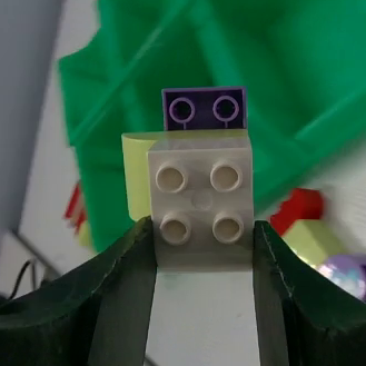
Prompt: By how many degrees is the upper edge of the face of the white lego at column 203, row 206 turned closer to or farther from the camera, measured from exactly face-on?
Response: 16 deg closer

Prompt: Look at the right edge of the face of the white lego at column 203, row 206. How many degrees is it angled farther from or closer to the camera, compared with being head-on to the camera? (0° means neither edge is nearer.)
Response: 4 deg closer

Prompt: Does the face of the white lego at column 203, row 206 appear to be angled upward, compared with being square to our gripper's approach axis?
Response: Yes

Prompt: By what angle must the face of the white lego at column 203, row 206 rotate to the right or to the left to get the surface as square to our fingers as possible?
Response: Turn it 1 deg right

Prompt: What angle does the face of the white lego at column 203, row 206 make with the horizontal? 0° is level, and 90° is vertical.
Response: 47 deg

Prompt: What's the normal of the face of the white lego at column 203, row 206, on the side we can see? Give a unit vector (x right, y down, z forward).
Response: [-0.10, 0.22, -0.97]

